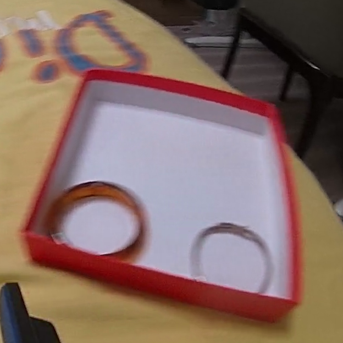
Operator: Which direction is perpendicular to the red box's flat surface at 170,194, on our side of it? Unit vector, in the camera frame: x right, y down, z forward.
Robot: [0.20, -0.67, -0.71]
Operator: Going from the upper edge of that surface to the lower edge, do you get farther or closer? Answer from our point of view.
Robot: closer
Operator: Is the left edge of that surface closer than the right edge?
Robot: yes
